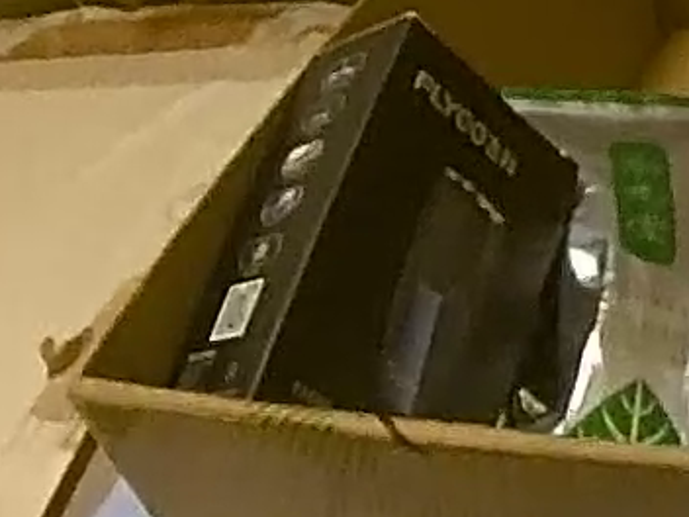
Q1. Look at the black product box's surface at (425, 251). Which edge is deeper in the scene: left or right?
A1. The right edge.

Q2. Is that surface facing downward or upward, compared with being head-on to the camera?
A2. Upward.

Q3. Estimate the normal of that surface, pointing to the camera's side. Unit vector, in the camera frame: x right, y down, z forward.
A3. (0.63, -0.13, -0.76)

